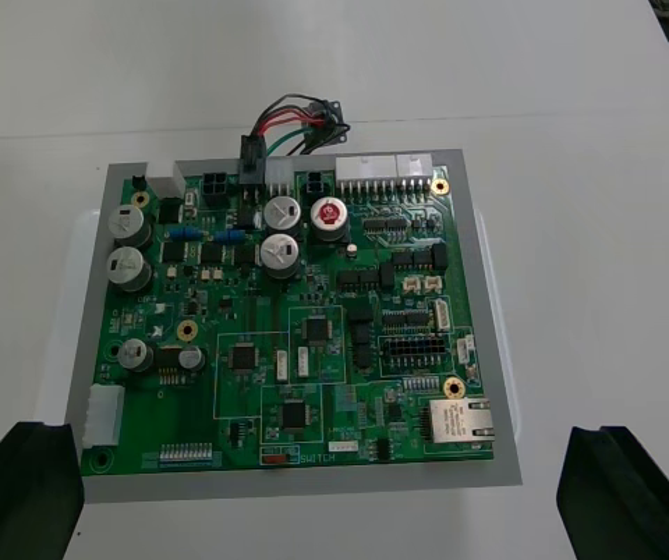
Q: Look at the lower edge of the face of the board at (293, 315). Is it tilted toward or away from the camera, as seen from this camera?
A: Toward.
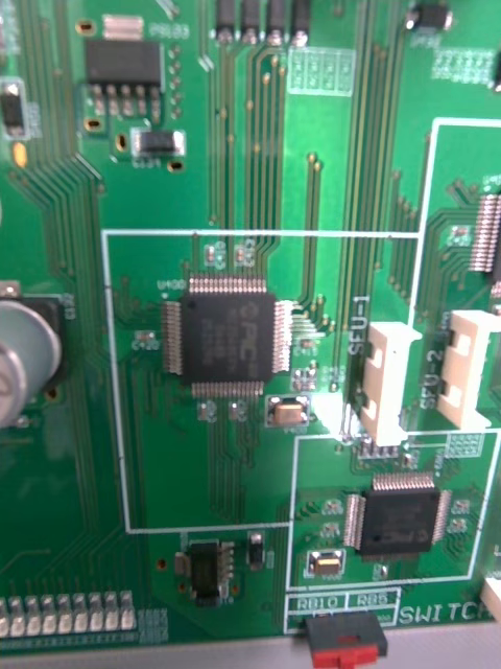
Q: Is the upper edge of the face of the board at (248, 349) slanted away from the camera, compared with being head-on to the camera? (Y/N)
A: N
